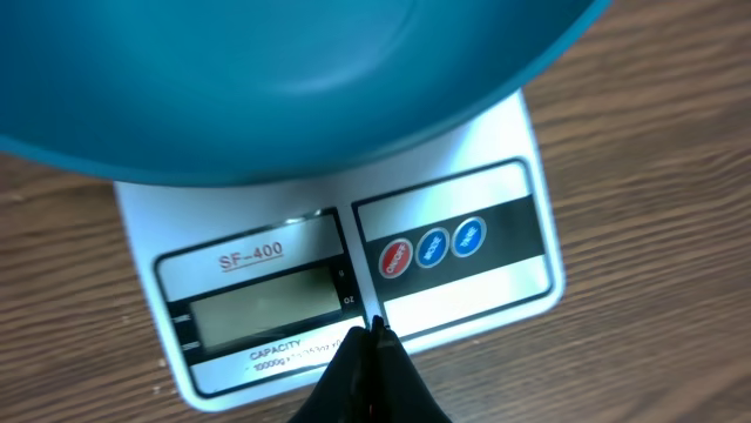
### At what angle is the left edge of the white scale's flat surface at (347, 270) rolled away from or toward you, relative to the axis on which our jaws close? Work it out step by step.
Normal (right, down, forward): (0.08, 0.06, -1.00)
Line between the fingertips: (1.00, 0.01, 0.00)
Result: 5° toward.

